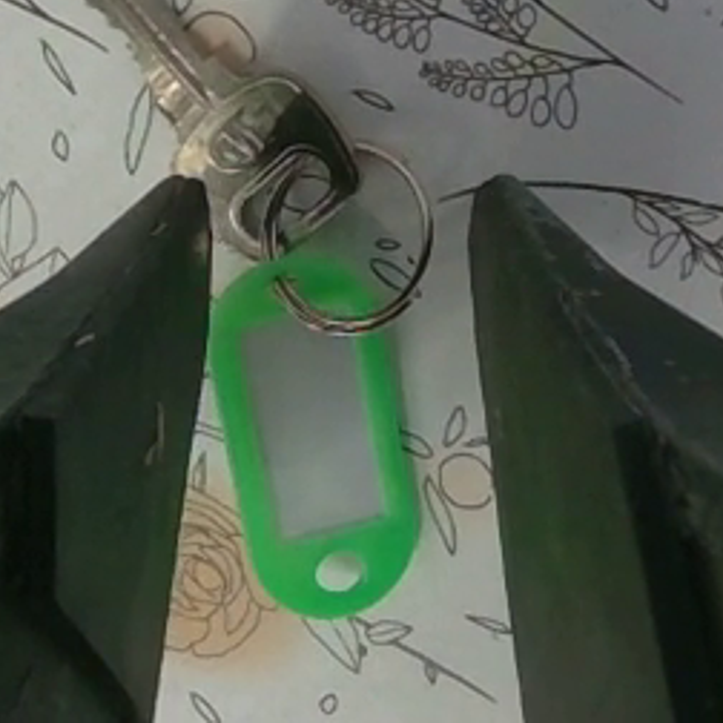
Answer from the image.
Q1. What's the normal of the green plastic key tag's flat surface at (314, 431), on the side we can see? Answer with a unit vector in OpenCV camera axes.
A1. x=0.01, y=0.41, z=-0.91

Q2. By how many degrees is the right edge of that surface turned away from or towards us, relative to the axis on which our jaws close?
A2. 0 deg.

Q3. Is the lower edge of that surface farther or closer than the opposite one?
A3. Farther.

